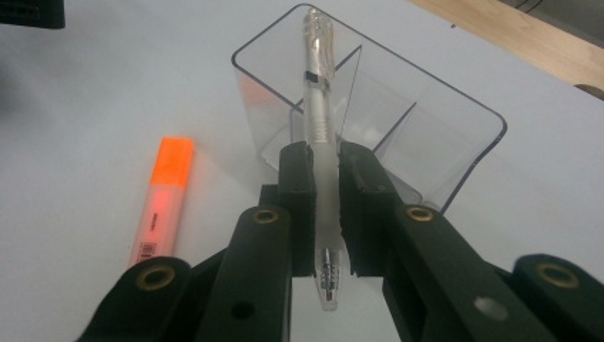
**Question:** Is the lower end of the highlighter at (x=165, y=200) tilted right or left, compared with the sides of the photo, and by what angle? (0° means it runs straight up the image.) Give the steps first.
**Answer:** Ends: lower (x=151, y=268); upper (x=178, y=136)
Result: Left by 12°

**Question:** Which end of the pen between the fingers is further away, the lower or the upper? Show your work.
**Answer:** Ends: upper (x=315, y=10); lower (x=333, y=309)
Axis, lower to upper (right, down, forward): [-0.02, -0.91, 0.42]
Result: The upper end

